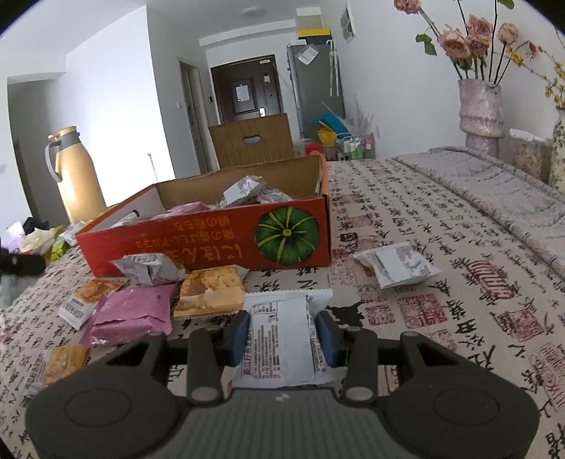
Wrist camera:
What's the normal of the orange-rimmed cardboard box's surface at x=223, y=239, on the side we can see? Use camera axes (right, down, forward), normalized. (-0.11, 0.48, -0.87)
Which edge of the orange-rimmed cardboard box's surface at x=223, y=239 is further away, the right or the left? the left edge
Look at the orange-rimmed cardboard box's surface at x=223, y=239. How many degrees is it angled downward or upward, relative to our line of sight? 32° downward
